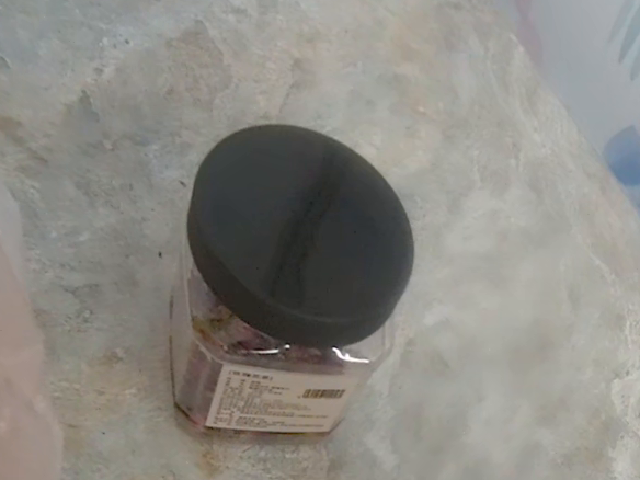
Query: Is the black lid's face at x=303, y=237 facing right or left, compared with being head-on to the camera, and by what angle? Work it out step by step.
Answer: Normal (right, down, forward): [0.25, -0.55, -0.79]
Result: right by 16°
